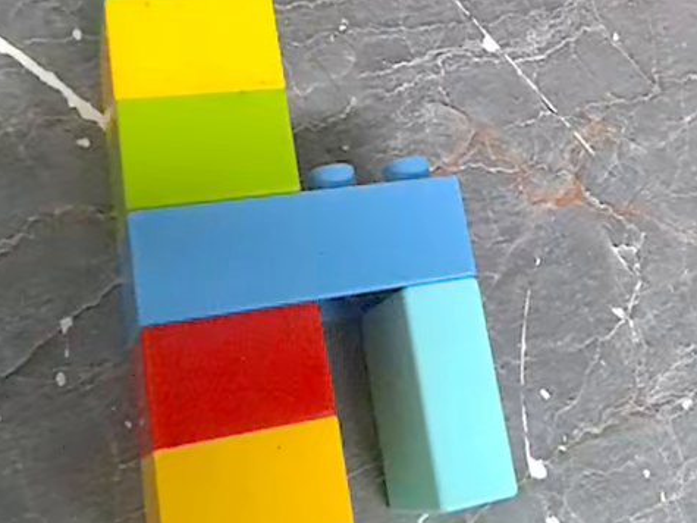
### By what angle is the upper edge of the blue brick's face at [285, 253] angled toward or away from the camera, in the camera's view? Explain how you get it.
Normal (right, down, forward): x=0.27, y=-0.21, z=-0.94
Result: 13 degrees away

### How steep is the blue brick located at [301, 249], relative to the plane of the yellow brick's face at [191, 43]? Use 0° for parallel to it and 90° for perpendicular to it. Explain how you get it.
Ends: right [467, 217]; left [127, 283]
Axis, left to right (right, down, forward): x=0.93, y=-0.18, z=0.31
Other normal: x=0.25, y=-0.20, z=-0.95
Result: 2 degrees

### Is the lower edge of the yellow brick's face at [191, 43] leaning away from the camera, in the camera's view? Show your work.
Normal (right, down, forward): x=0.25, y=-0.20, z=-0.95
Result: No

